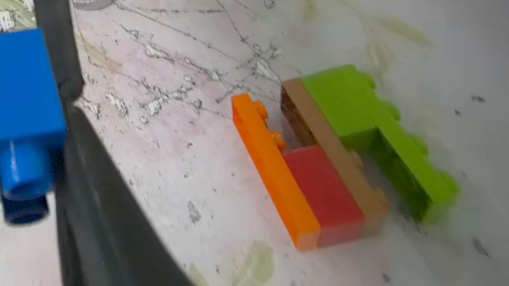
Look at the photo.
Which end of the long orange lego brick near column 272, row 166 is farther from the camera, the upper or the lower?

the upper end

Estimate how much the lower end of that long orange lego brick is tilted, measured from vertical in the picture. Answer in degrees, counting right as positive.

25

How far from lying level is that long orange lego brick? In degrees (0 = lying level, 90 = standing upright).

0 degrees

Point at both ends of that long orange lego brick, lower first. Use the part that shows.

column 312, row 250 and column 238, row 95

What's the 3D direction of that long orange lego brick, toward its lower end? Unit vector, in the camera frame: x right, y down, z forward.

[0.33, 0.89, -0.32]

